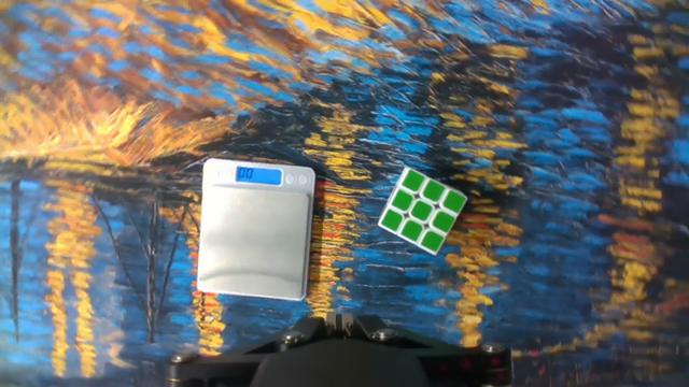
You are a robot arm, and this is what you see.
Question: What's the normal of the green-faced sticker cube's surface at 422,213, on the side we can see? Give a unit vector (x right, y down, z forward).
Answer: (-0.10, 0.08, -0.99)

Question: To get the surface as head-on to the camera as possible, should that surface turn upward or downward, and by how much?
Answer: Turn it 7 deg up.

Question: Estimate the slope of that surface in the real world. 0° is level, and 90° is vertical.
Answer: 1 deg.

